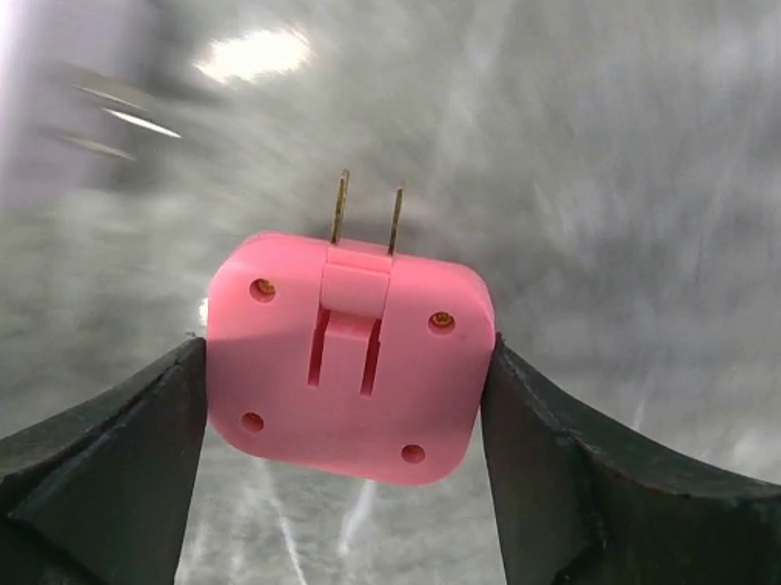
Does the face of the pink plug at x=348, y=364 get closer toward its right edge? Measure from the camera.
Yes.
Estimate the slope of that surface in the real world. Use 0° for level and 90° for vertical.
6°.
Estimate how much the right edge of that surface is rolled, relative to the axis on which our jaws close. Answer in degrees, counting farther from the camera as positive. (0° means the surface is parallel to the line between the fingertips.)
-6
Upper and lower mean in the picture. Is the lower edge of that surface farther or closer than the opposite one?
Farther.
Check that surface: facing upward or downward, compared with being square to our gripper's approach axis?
Up.
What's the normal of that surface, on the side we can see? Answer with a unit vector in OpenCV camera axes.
(-0.08, 0.38, -0.92)
